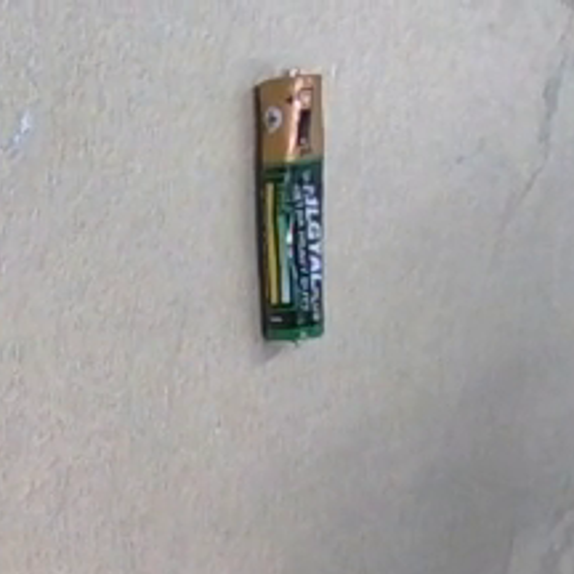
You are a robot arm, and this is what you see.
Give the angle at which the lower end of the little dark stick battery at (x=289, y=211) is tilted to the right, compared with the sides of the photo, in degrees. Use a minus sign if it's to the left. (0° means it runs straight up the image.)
1

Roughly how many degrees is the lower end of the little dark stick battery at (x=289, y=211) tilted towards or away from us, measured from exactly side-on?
away from us by 1°

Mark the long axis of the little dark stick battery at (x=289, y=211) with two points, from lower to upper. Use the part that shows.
(x=292, y=340) and (x=286, y=73)

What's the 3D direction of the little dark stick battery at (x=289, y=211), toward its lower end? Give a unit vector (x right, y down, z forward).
(0.06, 1.00, 0.07)

